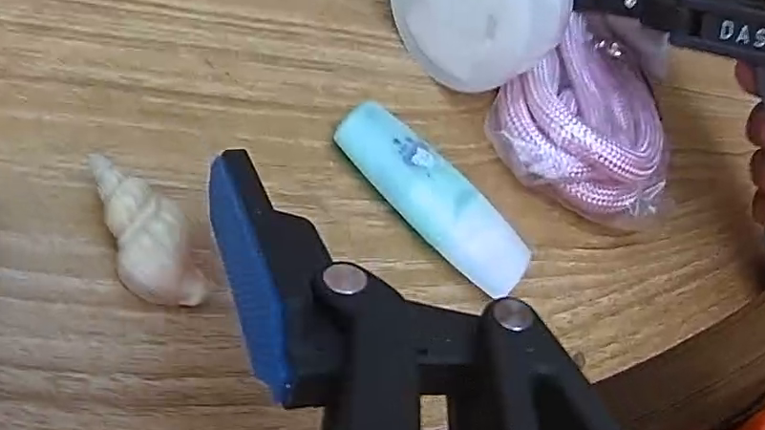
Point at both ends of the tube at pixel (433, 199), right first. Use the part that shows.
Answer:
(519, 284) and (344, 116)
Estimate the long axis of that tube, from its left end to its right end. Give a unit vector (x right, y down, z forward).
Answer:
[0.73, 0.68, 0.06]
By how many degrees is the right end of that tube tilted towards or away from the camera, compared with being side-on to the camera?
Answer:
7° away from the camera
